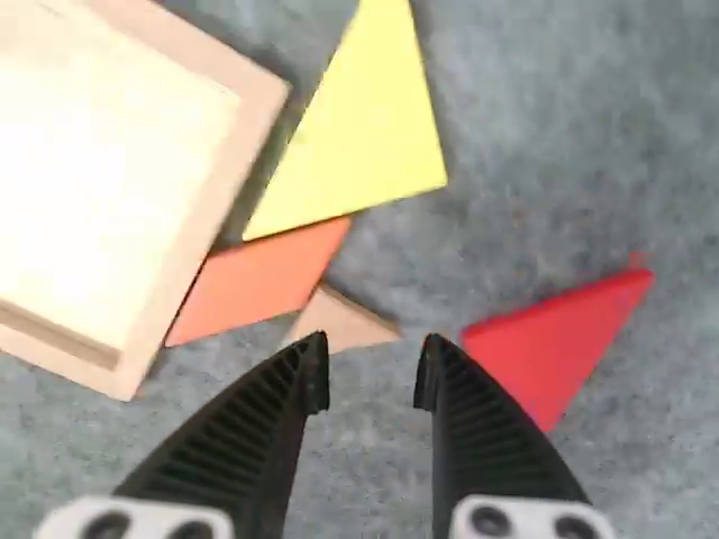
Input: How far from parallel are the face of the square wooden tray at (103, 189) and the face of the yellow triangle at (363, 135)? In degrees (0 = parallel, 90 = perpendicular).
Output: 2 degrees
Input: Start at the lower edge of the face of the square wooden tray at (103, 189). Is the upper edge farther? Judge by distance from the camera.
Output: no
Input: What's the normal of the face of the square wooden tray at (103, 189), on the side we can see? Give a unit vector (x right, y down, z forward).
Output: [0.04, 0.30, -0.95]
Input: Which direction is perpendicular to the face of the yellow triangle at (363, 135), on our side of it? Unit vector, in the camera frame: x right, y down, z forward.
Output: [0.02, 0.32, -0.95]
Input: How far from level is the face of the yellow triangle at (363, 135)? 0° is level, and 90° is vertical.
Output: 2 degrees
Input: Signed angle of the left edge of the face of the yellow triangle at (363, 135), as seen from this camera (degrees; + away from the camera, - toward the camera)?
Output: -2
